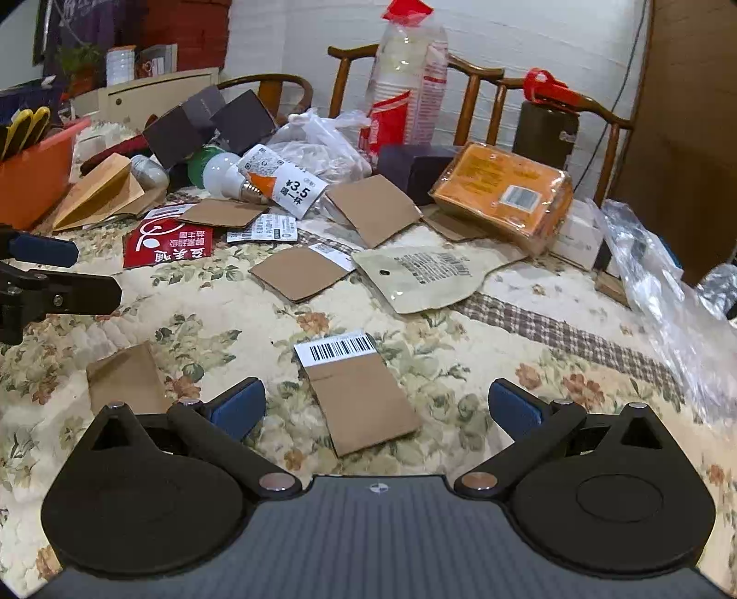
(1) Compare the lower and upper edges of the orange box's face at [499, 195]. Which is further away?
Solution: The upper edge
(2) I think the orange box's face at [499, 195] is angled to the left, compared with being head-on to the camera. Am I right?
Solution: Yes
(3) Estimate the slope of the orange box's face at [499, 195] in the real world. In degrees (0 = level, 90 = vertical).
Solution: 42 deg
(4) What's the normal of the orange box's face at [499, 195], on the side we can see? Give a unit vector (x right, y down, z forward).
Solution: [-0.49, -0.39, -0.78]
